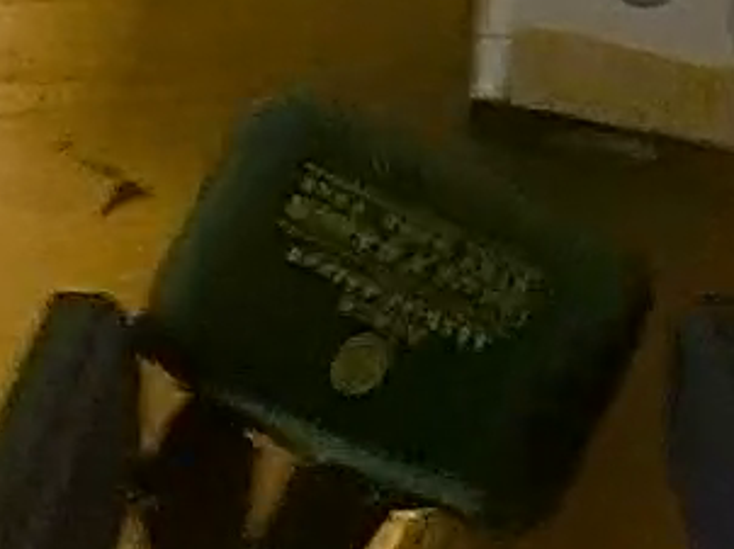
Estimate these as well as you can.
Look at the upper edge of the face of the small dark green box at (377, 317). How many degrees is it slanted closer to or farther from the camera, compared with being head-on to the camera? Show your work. Normal (right, down, forward): (0.03, -0.07, -1.00)
Result: 2° farther from the camera
